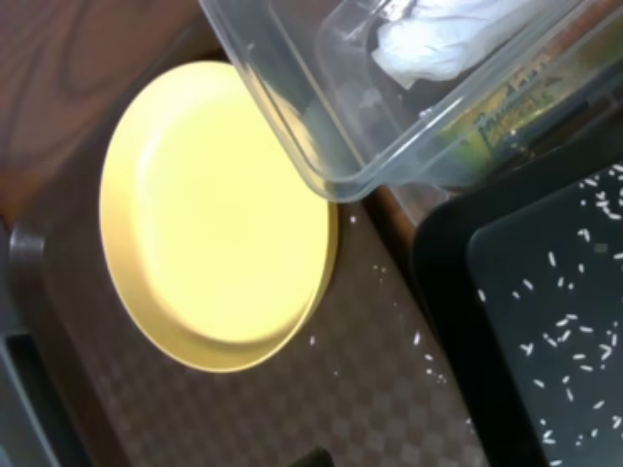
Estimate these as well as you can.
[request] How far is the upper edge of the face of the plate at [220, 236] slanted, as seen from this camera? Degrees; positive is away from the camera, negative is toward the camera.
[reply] 0
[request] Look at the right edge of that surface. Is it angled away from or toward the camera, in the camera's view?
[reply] Toward.
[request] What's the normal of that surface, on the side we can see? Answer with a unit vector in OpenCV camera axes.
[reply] x=-0.65, y=-0.01, z=-0.76
